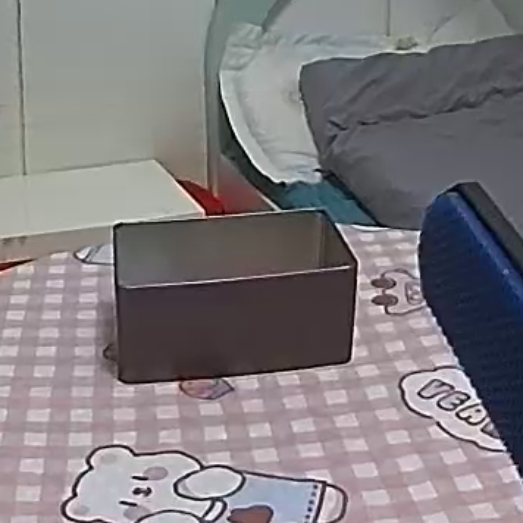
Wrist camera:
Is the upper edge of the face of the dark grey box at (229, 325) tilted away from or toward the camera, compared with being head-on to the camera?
Toward the camera.

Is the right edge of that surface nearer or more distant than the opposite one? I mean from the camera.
More distant.

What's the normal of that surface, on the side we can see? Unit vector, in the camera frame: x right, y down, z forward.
[0.18, 0.42, -0.89]

